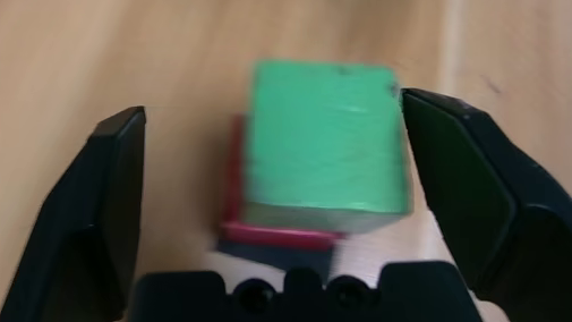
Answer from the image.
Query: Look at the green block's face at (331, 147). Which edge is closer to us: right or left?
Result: Left.
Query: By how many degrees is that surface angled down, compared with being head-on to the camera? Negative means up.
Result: -18
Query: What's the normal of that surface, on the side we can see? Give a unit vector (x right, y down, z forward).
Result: [0.17, -0.27, -0.95]
